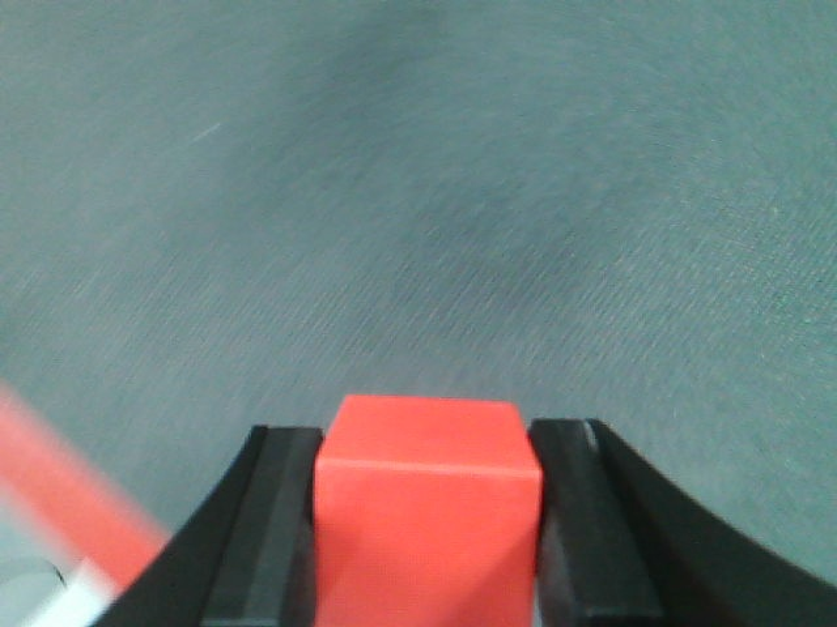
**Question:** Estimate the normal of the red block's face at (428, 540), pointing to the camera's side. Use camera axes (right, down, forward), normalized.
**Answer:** [-0.01, 0.30, -0.95]

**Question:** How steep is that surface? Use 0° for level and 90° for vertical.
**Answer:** 22 degrees

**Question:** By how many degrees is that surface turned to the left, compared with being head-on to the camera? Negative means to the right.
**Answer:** 0

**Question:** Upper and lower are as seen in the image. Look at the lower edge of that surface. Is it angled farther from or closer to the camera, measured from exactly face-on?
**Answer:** farther from the camera

